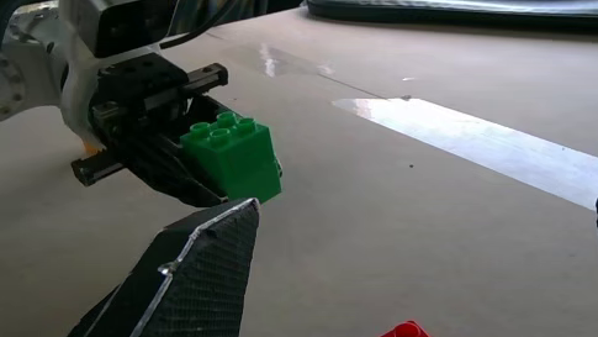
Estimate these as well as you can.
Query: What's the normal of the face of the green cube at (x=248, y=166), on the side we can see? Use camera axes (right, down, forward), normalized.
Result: x=0.62, y=0.32, z=-0.72
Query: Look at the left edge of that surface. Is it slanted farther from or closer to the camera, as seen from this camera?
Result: closer
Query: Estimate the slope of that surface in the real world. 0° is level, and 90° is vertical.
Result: 87 degrees
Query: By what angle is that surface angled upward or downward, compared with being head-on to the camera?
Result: down by 22 degrees
